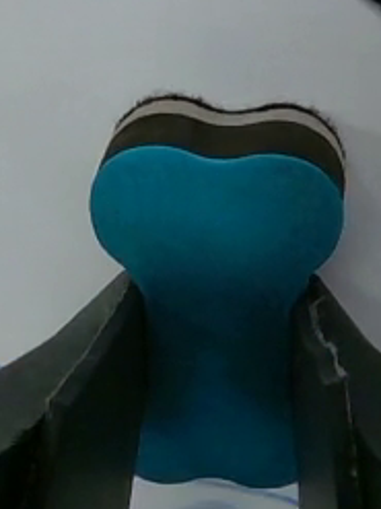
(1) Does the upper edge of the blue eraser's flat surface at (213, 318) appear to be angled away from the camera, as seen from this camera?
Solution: no
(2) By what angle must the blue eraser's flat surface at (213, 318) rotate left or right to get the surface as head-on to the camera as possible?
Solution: turn it right by 7°
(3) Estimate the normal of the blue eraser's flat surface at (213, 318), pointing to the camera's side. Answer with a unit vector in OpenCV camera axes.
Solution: (-0.12, 0.51, -0.85)
